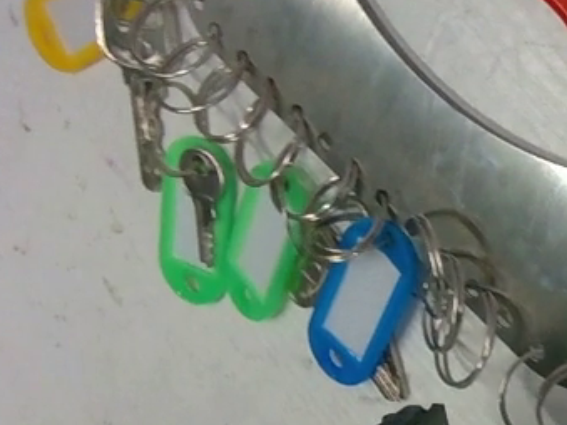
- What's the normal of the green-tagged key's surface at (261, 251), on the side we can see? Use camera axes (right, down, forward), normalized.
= x=-0.73, y=0.15, z=-0.67
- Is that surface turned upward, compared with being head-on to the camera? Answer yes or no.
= No.
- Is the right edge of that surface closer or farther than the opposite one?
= Closer.
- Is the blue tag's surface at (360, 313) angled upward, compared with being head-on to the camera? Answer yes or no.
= No.
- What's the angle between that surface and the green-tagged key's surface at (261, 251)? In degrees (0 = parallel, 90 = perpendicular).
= 4°.
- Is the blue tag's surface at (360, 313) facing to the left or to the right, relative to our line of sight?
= To the left.
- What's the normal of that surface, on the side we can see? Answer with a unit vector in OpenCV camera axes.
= x=-0.74, y=0.09, z=-0.67
